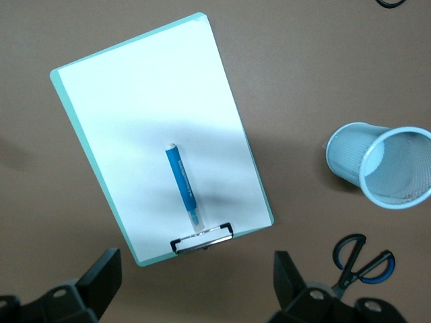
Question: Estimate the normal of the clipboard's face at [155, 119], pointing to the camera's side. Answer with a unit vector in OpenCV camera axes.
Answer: x=-0.02, y=0.20, z=-0.98

